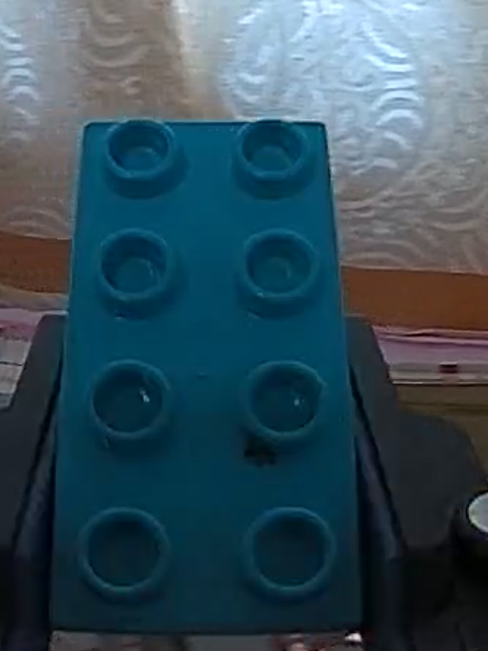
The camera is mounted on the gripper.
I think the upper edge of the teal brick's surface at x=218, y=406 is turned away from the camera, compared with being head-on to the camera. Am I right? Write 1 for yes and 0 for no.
1
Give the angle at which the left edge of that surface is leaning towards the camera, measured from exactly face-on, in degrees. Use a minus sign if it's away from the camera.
2
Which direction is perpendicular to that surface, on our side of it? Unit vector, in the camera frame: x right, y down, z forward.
x=0.05, y=-0.39, z=-0.92
